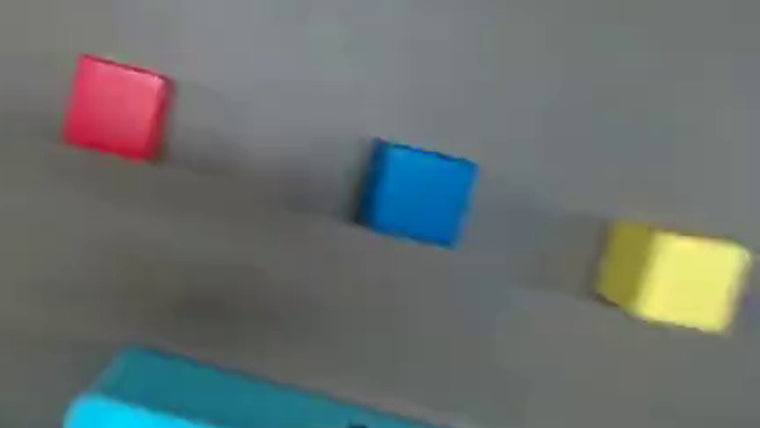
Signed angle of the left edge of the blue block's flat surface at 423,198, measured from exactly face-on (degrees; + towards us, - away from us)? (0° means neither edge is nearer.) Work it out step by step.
Normal (right, down, forward): (0.15, 0.12, -0.98)
Result: 12
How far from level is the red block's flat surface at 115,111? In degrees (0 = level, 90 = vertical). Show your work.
Normal (right, down, forward): (0.18, 0.15, -0.97)
Up: (0.20, 0.17, -0.97)
Result: 1°
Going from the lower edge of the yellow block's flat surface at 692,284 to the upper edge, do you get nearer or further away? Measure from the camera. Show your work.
Normal (right, down, forward): (0.18, 0.16, -0.97)
Result: Nearer
